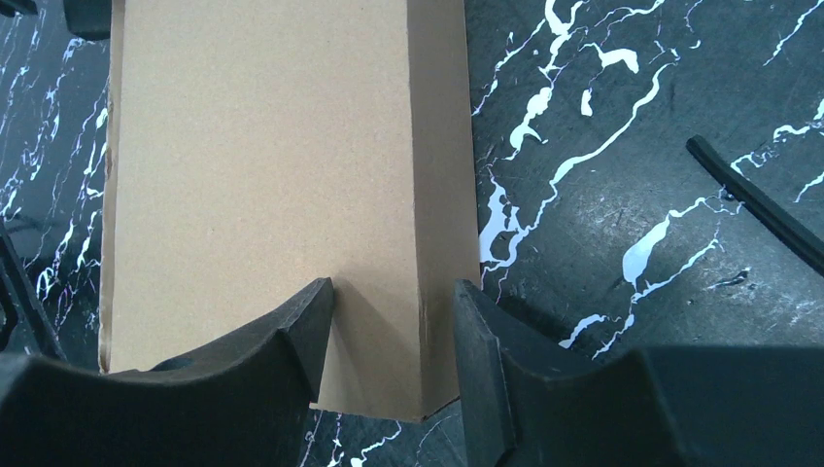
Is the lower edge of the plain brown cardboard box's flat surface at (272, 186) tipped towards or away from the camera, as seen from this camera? towards
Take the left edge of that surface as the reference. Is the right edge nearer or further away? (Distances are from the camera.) nearer
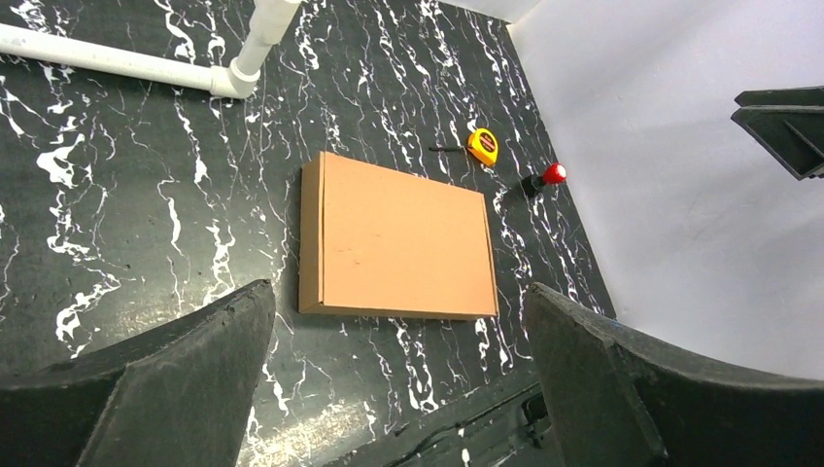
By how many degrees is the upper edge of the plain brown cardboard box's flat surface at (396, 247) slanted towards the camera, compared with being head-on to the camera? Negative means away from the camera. -19
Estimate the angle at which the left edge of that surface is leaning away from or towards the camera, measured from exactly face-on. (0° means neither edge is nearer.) towards by 34 degrees
